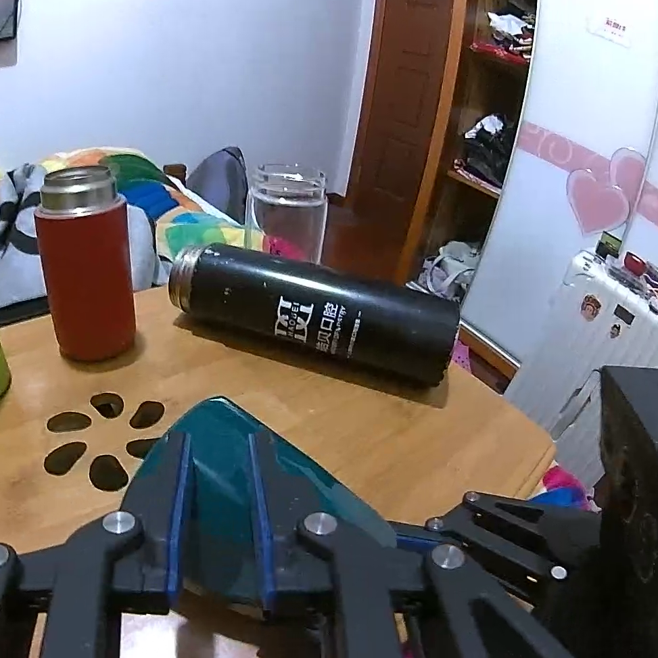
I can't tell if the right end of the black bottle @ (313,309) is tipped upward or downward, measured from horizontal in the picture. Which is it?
Downward.
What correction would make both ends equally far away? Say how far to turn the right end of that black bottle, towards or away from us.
Turn it 8 degrees away from us.
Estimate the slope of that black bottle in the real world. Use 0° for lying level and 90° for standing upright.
0 degrees.
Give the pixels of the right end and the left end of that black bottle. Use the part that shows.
(453,348) and (171,273)
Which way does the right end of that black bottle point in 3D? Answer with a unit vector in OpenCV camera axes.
(0.96, 0.26, -0.08)
